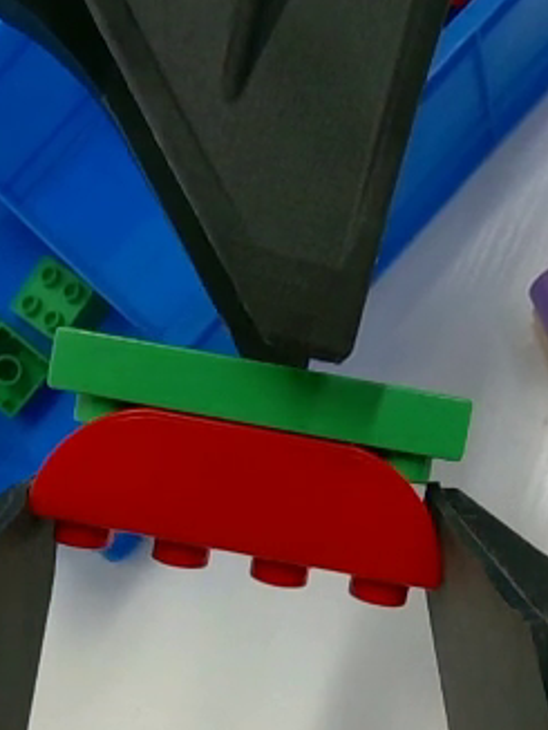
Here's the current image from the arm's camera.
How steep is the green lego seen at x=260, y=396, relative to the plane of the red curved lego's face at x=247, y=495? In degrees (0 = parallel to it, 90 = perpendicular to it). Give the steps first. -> Ends: left x=51, y=358; right x=466, y=434
Axis, right to left (right, down, forward): (-0.98, -0.18, 0.05)
Other normal: (-0.06, 0.08, -0.99)
Result: 0°
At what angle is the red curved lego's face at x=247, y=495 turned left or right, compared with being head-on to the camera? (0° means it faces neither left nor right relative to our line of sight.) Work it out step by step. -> Normal (right, down, forward): (-0.06, 0.08, -0.99)
Result: 5° left
